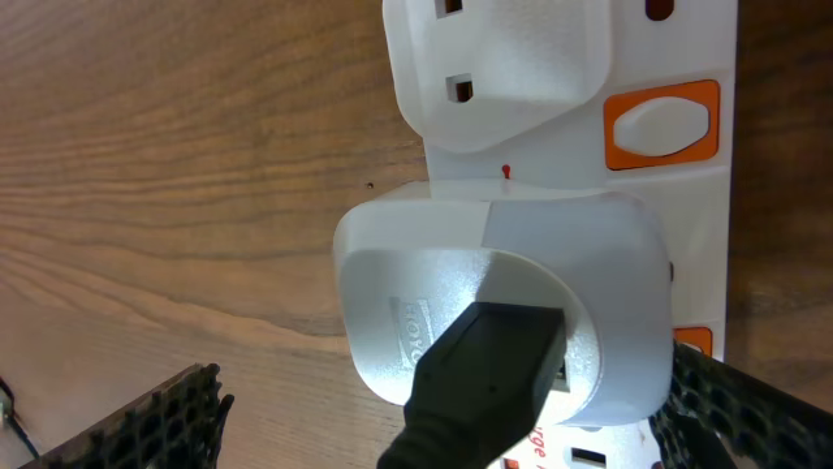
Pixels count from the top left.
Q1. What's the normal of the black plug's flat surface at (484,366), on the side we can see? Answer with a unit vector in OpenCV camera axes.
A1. x=-0.07, y=-0.95, z=-0.32

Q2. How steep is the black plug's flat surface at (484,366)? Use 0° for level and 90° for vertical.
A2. 90 deg.

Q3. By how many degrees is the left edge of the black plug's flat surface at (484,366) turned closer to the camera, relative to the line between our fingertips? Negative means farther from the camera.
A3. -4

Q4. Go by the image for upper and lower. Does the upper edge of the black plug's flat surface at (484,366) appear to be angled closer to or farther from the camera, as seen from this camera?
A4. Farther from the camera.

